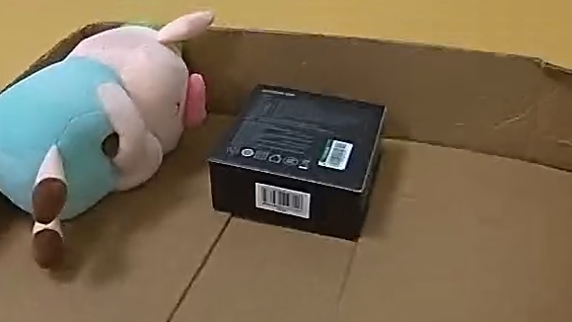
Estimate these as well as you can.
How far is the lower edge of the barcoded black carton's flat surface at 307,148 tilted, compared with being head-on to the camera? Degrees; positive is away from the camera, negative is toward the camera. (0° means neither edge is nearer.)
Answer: -52
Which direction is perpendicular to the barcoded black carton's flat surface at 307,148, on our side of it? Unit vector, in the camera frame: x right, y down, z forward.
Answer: x=0.01, y=-0.78, z=-0.63
